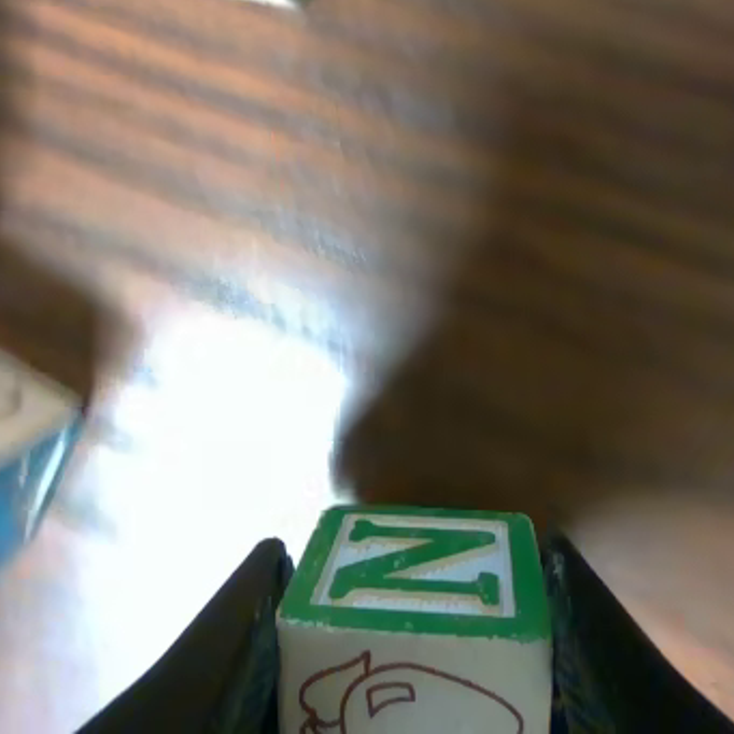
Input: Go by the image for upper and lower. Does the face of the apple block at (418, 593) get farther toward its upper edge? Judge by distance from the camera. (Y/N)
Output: Y
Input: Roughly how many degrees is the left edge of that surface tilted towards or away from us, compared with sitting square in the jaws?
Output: Towards by 1 degree
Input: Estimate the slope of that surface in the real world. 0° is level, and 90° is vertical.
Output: 89 degrees
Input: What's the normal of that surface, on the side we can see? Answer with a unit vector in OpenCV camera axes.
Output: x=0.01, y=-0.95, z=-0.31
